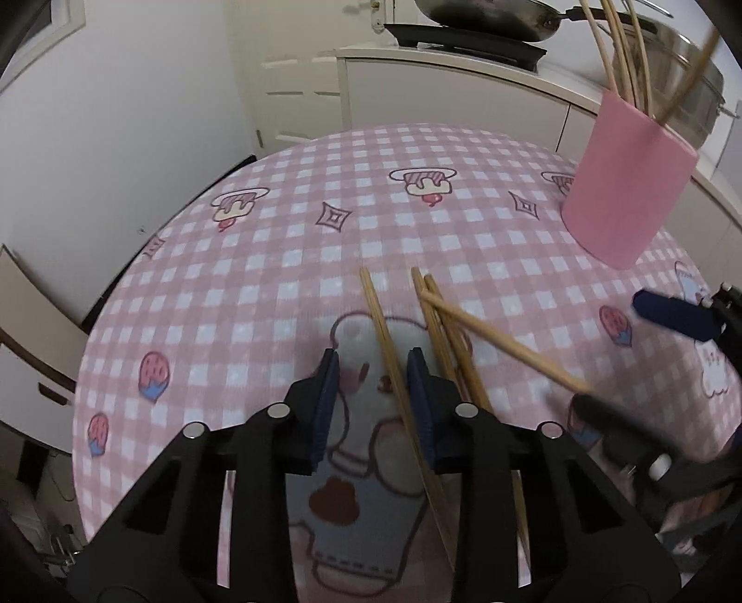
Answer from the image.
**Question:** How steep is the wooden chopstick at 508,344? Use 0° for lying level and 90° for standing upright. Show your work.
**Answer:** Ends: right 591,395; left 421,293
Axis, left to right (right, down, forward): x=0.80, y=0.50, z=-0.32
Up: x=-0.04, y=-0.54, z=-0.84
Result: 2°

